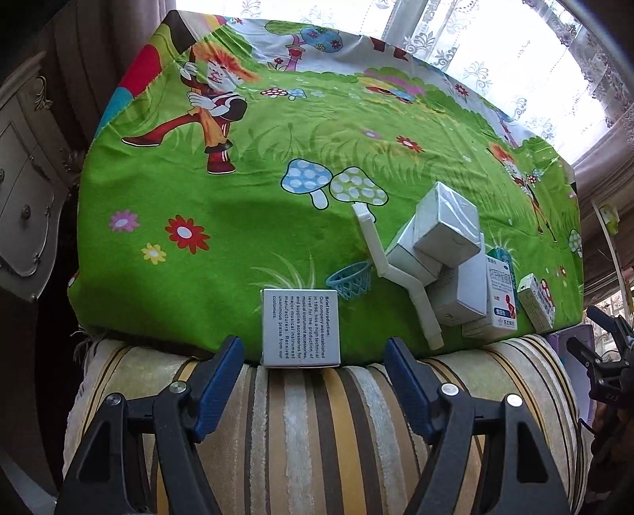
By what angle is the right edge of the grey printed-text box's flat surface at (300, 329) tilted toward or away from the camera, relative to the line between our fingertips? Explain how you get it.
Normal (right, down, forward): [0.21, -0.34, -0.92]
Line between the fingertips: [1.00, 0.01, 0.03]
Result: 10 degrees away

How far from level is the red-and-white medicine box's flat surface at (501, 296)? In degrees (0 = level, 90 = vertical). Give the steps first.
Normal (right, down, forward): [0.21, -0.43, -0.88]
Up: [0.21, -0.43, -0.88]
Result: 0 degrees

